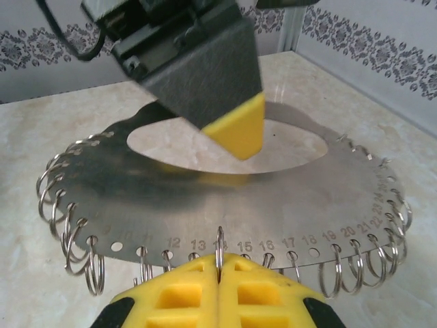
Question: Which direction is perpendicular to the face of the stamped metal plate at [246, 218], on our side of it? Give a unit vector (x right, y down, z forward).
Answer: x=0.09, y=-0.73, z=-0.68

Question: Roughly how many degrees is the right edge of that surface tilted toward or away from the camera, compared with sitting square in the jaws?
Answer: 5° away from the camera

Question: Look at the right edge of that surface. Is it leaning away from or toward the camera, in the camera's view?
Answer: Away from the camera

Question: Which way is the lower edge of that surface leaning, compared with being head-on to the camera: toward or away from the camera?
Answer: Toward the camera

